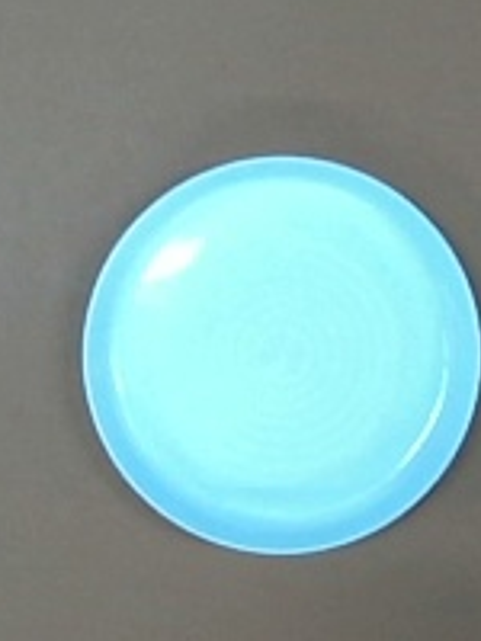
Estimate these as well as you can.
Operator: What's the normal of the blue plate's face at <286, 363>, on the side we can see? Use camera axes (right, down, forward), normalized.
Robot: x=-0.04, y=0.02, z=-1.00
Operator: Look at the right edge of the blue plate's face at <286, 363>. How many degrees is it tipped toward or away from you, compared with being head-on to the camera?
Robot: 0 deg
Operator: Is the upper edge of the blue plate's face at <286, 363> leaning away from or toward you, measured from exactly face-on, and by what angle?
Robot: 3 deg toward
